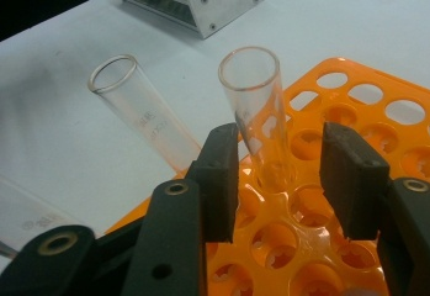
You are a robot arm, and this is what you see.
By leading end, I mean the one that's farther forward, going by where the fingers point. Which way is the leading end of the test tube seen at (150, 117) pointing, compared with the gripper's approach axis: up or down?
down
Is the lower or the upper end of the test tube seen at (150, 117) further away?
the lower end
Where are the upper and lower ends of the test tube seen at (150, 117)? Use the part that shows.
(102, 63) and (192, 163)
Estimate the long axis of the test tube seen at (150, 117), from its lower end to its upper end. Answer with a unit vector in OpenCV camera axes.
x=-0.36, y=-0.52, z=-0.77
